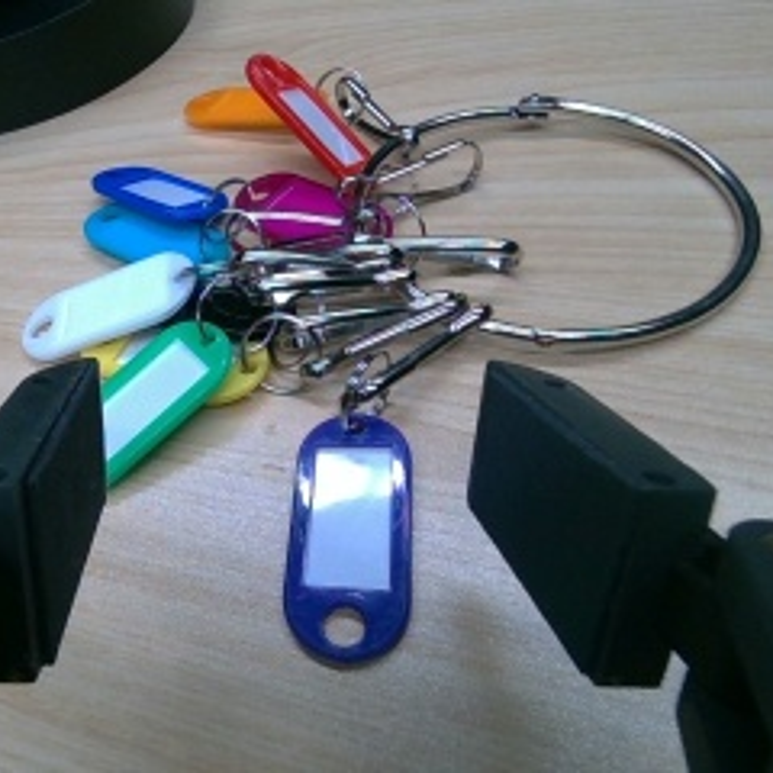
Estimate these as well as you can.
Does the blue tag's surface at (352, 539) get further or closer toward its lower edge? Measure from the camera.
closer
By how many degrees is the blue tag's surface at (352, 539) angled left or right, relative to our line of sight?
left by 5 deg
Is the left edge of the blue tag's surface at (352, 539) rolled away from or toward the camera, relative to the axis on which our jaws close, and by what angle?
away from the camera by 13 deg
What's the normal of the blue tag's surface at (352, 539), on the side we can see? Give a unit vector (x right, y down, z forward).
(-0.05, -0.59, -0.80)
